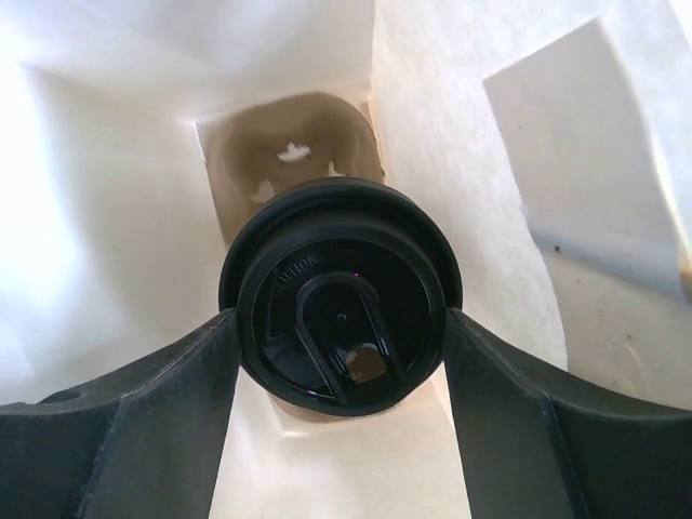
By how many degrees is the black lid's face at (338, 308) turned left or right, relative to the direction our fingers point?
right by 4°
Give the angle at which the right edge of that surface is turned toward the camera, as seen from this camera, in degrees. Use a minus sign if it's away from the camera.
-2
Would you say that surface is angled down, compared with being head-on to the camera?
yes
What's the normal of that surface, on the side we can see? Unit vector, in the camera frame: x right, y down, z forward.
[0.06, 0.25, -0.97]
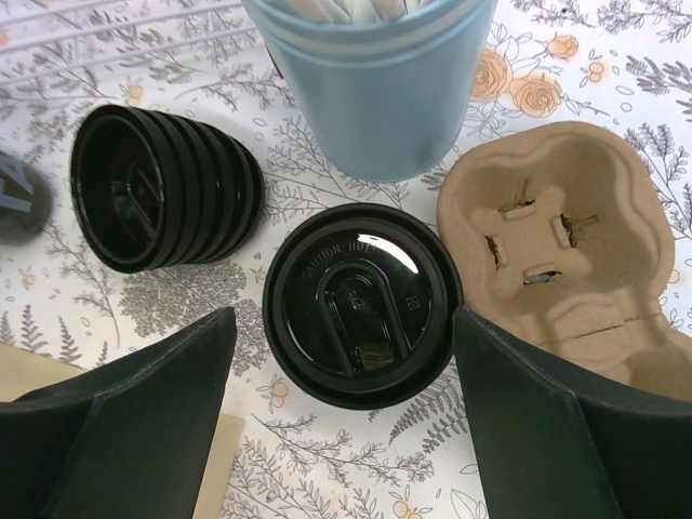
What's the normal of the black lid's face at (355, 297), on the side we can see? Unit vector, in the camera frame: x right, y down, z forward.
[-0.13, -0.12, -0.98]
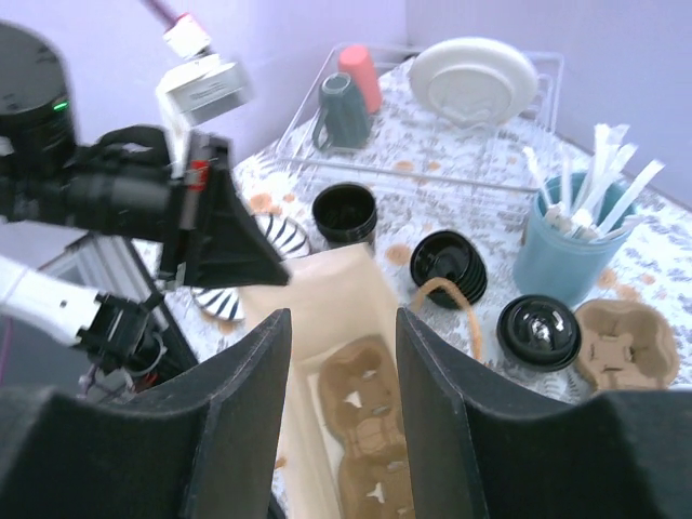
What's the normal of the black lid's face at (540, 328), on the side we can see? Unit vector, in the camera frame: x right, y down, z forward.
[-0.16, -0.53, -0.83]
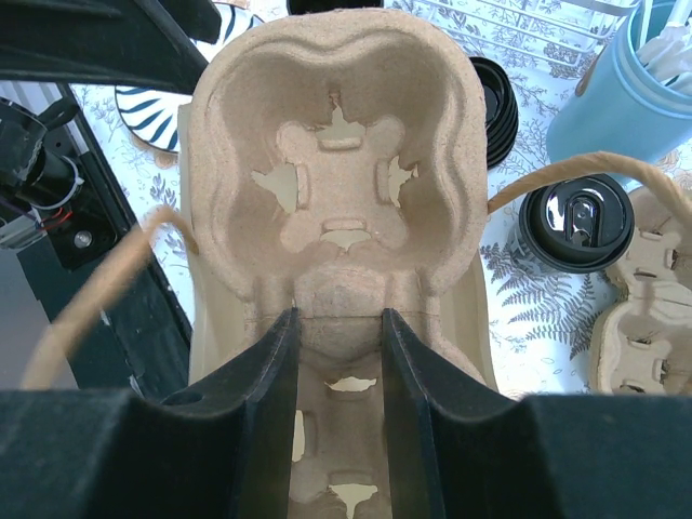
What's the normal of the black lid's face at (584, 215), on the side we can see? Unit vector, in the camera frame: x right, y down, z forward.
[-0.06, -0.21, -0.97]
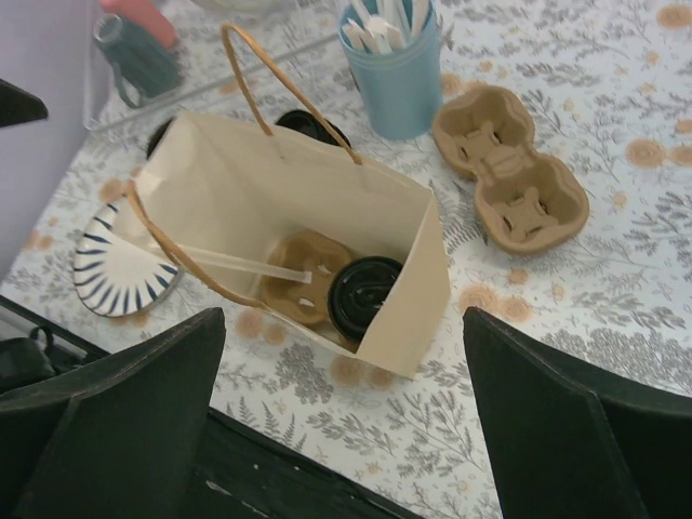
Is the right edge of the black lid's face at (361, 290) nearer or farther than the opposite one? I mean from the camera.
nearer
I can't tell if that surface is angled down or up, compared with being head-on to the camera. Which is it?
up
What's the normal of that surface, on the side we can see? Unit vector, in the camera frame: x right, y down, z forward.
[-0.28, -0.41, -0.87]
